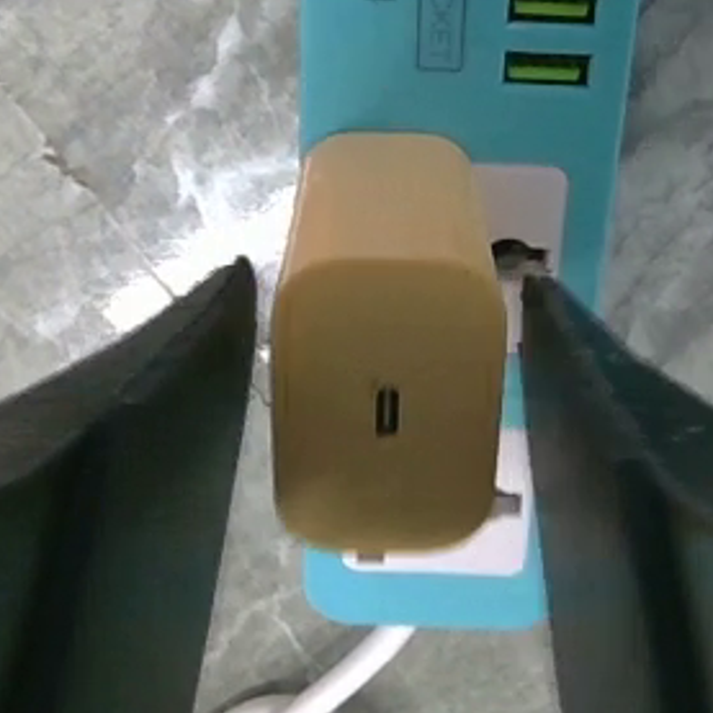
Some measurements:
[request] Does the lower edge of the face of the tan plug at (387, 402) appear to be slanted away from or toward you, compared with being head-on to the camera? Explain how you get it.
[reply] Normal (right, down, forward): [-0.01, 0.54, -0.84]
Result: away
